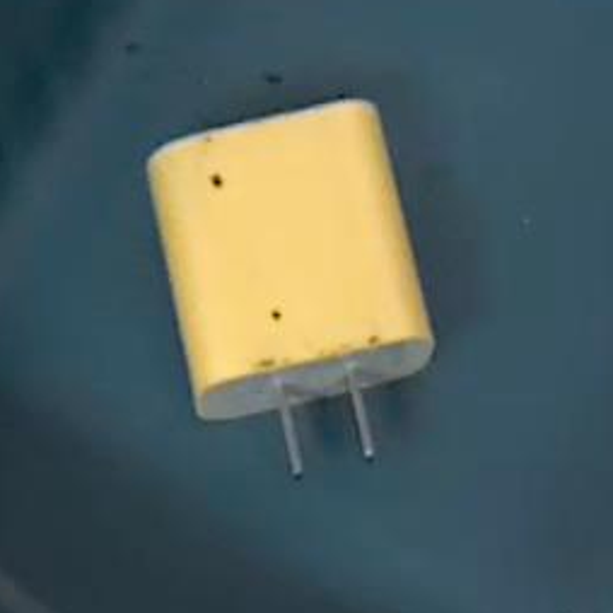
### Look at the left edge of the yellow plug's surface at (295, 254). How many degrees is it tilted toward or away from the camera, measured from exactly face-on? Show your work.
Normal (right, down, forward): x=0.03, y=-0.29, z=-0.96
Result: 2 deg toward the camera

